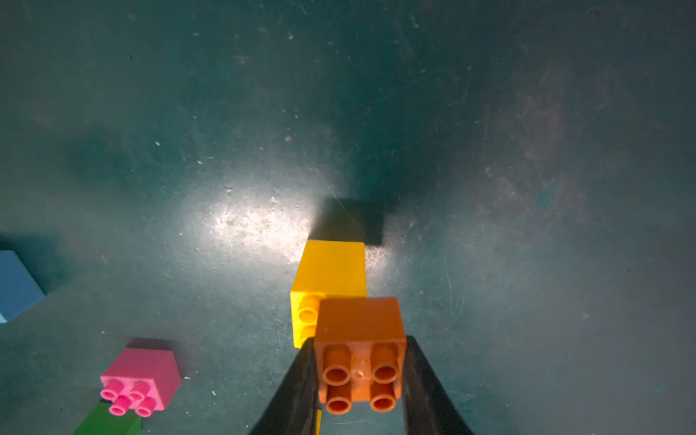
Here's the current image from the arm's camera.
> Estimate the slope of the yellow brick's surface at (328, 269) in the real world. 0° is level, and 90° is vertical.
89°
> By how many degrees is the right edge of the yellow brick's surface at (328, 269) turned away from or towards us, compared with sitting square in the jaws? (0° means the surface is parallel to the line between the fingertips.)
away by 5°
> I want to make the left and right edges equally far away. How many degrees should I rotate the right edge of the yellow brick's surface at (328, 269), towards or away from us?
turn it towards us by 5°
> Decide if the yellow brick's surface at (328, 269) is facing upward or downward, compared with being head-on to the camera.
up
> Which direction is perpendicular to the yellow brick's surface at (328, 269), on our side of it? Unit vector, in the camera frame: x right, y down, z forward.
x=0.09, y=-0.91, z=-0.42
